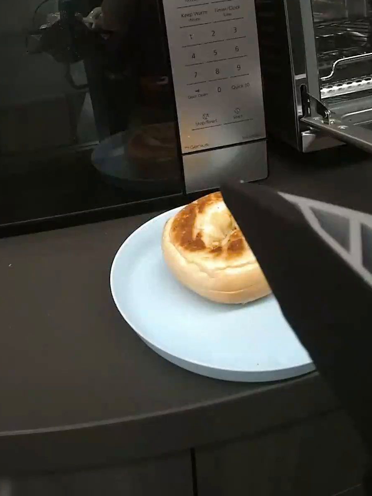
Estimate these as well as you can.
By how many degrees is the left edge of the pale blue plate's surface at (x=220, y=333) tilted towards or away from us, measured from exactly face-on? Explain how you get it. Normal (right, down, forward): (-0.06, -0.81, -0.58)
Result: Away from us by 1°
